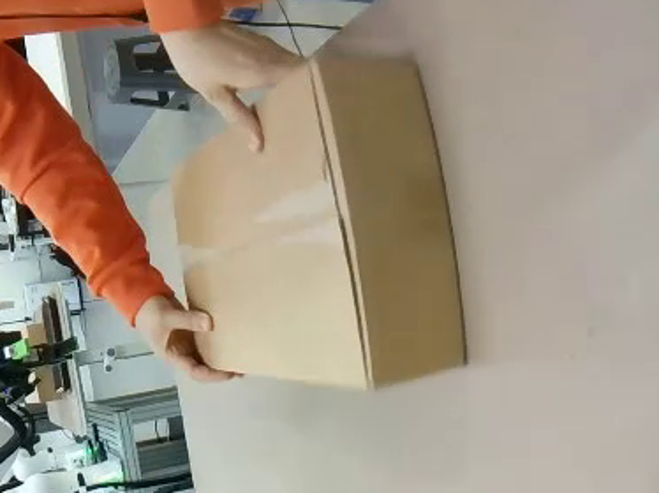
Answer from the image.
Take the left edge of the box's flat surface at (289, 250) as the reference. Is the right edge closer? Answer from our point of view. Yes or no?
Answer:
Yes
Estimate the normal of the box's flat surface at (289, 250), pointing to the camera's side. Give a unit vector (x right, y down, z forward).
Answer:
x=-0.83, y=0.10, z=-0.54
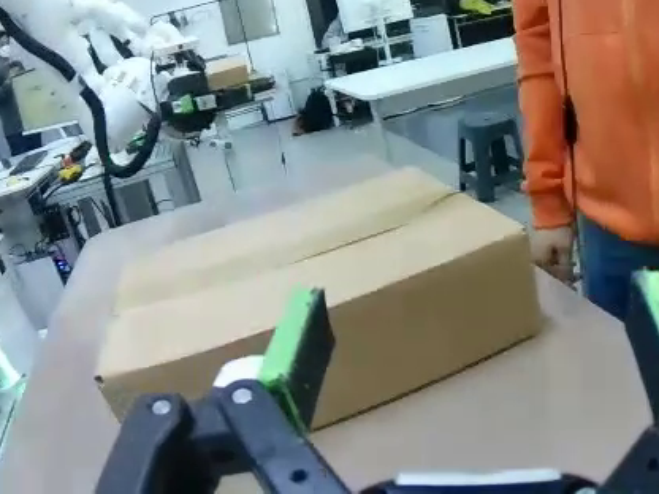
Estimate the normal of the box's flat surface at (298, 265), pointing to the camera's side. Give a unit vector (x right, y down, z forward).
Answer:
x=-0.27, y=-0.88, z=-0.39
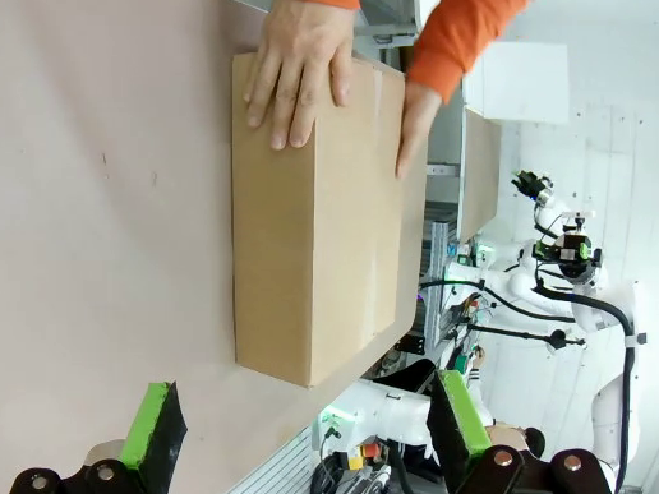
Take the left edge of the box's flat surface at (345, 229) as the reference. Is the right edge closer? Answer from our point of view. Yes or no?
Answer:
No
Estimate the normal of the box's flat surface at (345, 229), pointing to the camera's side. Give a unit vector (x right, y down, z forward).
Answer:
x=0.87, y=0.14, z=-0.47
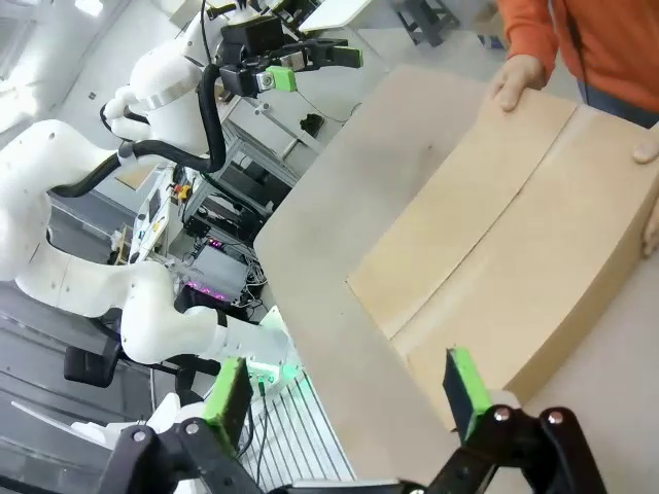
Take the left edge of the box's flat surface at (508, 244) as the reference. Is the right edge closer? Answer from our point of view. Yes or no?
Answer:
Yes
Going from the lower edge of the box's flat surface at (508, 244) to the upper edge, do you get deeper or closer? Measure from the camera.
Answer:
Deeper
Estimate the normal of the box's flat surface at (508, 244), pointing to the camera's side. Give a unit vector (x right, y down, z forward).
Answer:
x=-0.70, y=-0.42, z=-0.58
